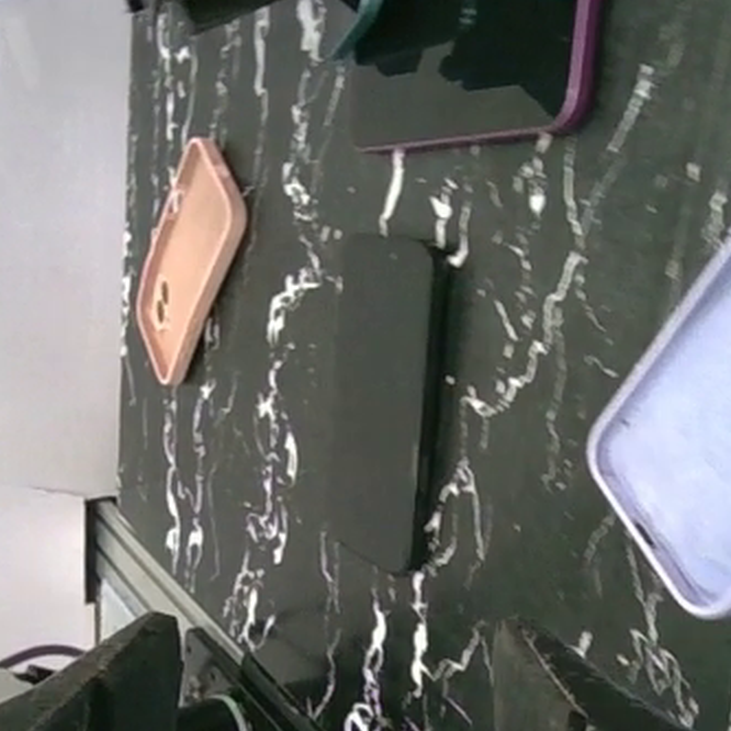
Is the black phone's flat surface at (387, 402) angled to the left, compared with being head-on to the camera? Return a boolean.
True

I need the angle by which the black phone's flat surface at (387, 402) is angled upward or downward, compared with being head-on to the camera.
5 degrees downward

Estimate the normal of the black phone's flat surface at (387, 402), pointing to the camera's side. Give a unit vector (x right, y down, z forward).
(-0.87, 0.03, -0.50)

